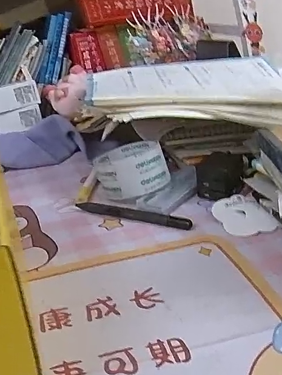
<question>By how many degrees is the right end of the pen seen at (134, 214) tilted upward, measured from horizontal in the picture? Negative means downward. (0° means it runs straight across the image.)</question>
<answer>-10</answer>
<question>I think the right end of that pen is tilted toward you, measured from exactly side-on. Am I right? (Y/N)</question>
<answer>Y</answer>
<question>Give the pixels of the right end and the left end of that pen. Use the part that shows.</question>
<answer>(193, 226) and (75, 205)</answer>
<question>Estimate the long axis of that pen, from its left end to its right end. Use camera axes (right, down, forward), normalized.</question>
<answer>(0.89, 0.09, -0.44)</answer>
